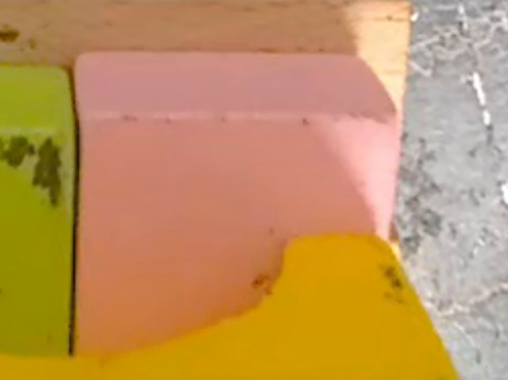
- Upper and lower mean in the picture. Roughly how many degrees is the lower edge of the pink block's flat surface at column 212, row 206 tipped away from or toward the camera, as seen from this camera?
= away by 22°
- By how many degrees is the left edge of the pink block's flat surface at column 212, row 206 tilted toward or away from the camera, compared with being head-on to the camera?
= toward by 8°
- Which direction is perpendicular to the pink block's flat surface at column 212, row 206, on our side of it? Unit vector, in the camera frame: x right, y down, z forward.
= (0.15, 0.36, -0.92)
